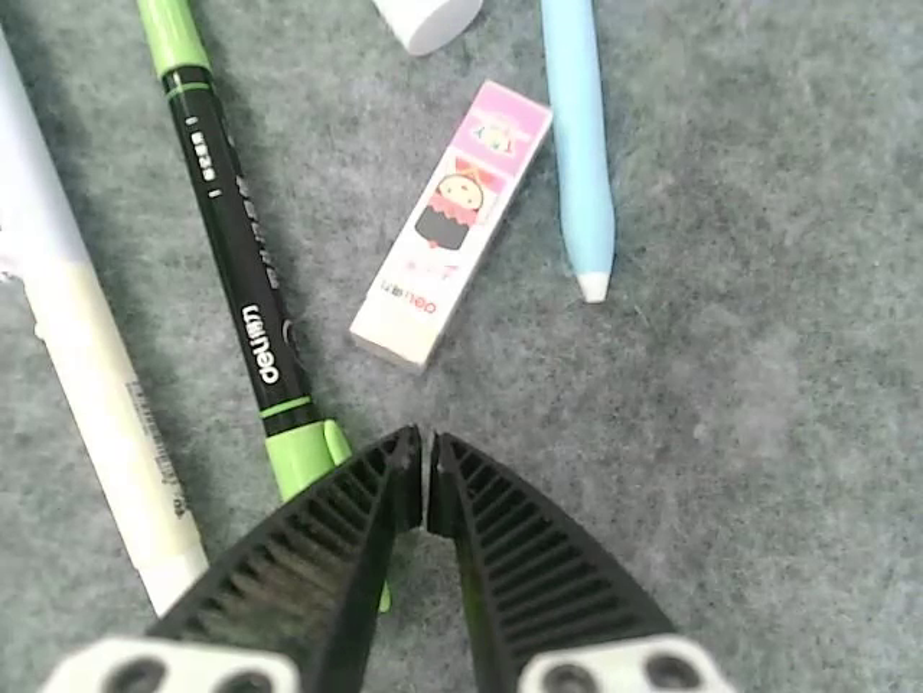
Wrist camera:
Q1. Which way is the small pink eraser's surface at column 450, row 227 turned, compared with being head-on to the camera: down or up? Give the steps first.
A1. Normal (right, down, forward): [0.08, -0.13, -0.99]
Result: Up

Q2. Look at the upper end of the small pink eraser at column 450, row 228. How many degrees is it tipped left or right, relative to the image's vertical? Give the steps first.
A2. Ends: upper column 525, row 93; lower column 381, row 355
Result: Right by 29°

